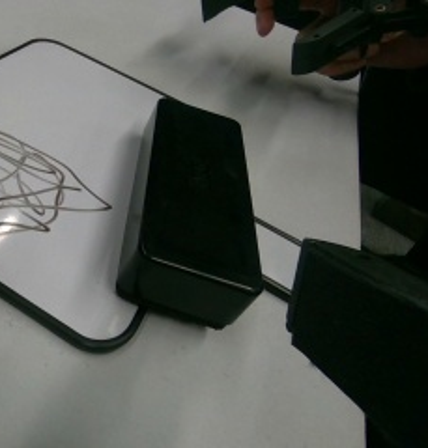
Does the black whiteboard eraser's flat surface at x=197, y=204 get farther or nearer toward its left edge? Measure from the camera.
nearer

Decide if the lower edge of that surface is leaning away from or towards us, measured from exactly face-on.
towards us

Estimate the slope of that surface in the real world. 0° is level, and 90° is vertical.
0 deg

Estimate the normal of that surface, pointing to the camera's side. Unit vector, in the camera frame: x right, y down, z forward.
[0.46, -0.66, -0.60]

